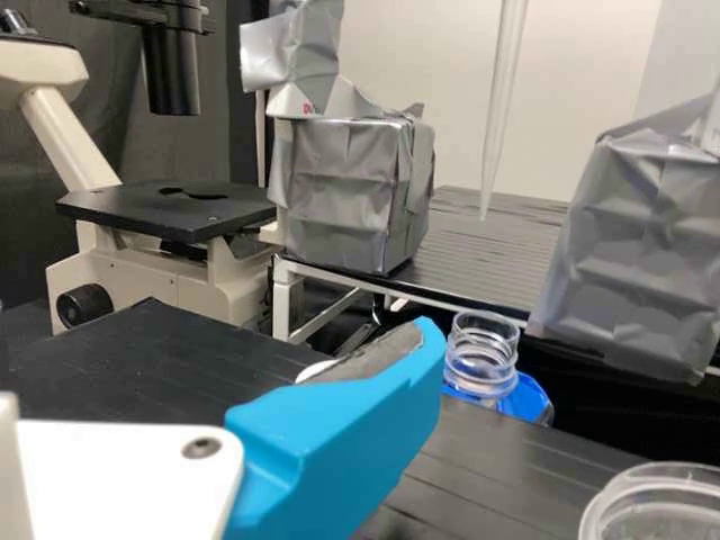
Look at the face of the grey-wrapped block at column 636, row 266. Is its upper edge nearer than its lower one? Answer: Yes
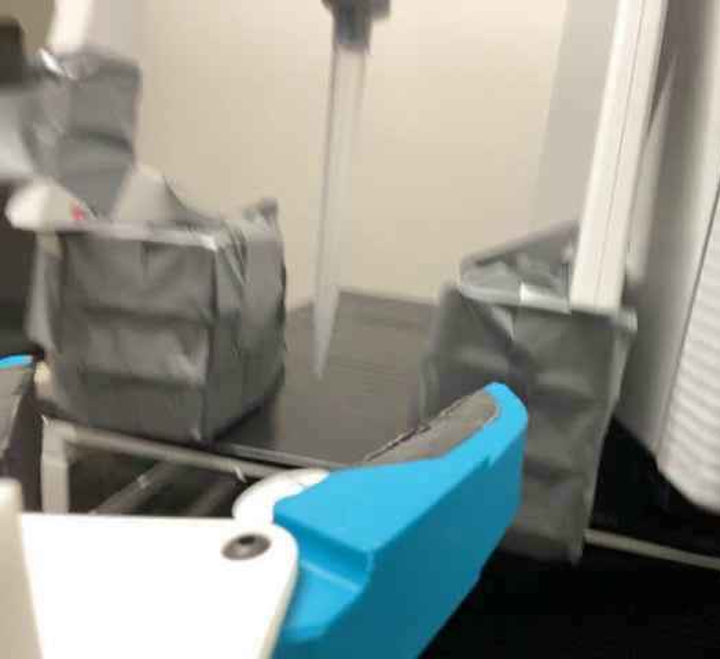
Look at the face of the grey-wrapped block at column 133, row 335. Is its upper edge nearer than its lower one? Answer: Yes
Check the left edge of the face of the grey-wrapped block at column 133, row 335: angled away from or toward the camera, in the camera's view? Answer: Away
